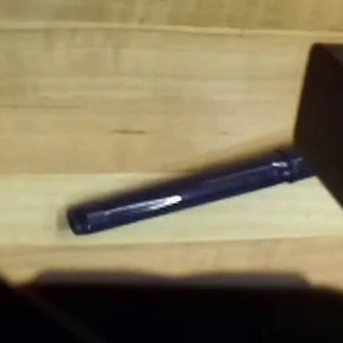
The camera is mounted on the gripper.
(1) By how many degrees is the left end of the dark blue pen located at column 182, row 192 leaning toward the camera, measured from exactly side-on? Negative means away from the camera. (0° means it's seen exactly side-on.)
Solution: 31
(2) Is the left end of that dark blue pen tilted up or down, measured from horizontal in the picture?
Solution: Down
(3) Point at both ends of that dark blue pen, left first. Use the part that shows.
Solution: column 66, row 224 and column 306, row 159
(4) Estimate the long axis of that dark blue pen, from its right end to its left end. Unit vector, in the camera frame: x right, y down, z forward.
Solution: (-0.83, 0.25, -0.50)
